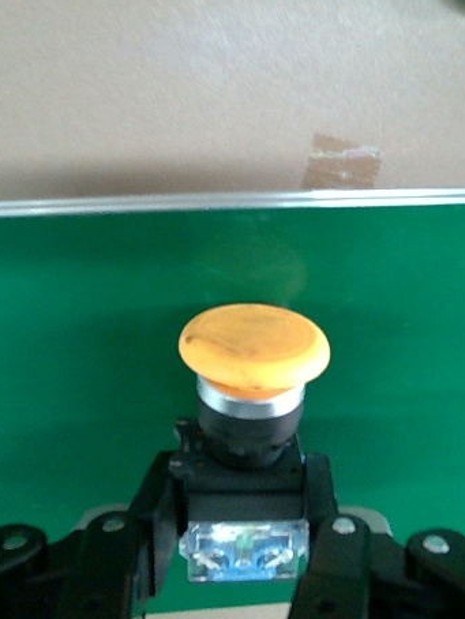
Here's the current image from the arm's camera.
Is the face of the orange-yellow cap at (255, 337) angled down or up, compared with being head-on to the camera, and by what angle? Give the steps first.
Normal (right, down, forward): [0.02, -0.86, -0.50]
Result: 57° up.
